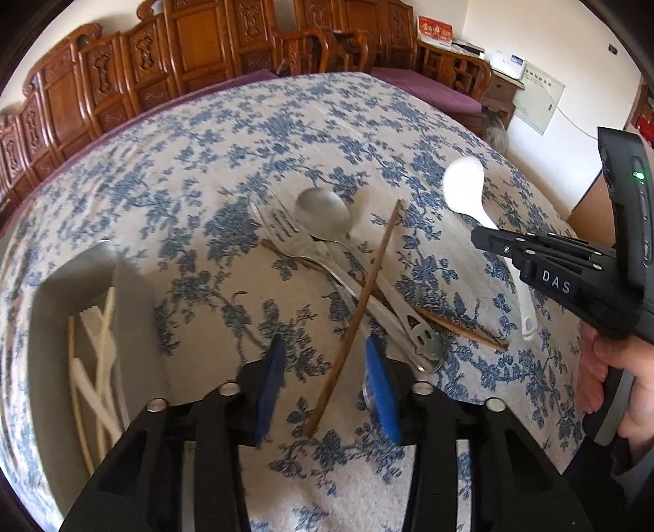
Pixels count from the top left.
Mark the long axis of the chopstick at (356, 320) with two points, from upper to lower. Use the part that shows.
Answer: (398, 199) and (306, 437)
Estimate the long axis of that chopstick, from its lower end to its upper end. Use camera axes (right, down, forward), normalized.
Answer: [0.38, -0.77, 0.51]
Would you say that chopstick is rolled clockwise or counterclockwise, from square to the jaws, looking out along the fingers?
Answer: CW
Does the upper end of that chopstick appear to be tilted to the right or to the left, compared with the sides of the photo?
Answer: Right
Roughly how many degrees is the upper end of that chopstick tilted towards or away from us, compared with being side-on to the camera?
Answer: 29 degrees away
